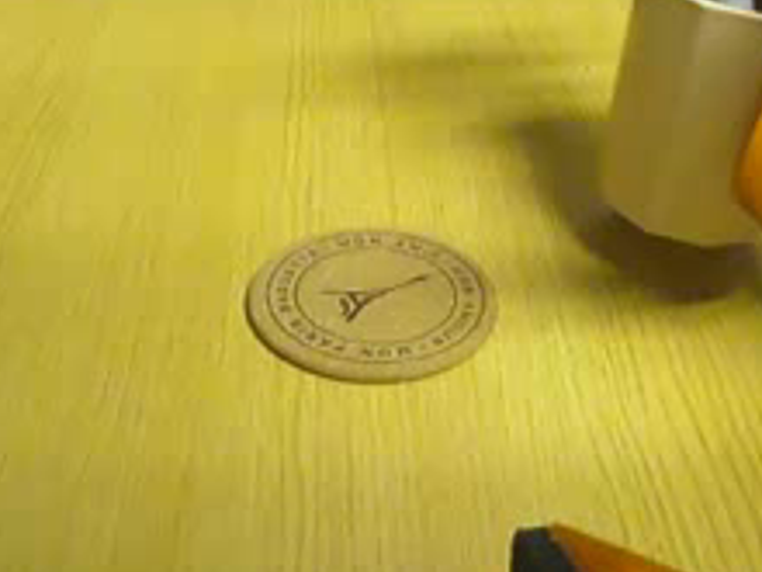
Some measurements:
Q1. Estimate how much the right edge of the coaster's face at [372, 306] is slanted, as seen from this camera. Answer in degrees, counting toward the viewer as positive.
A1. -2

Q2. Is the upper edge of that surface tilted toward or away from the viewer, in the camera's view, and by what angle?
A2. 48° away

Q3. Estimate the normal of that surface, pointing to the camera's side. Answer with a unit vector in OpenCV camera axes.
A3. [0.03, -0.76, -0.65]

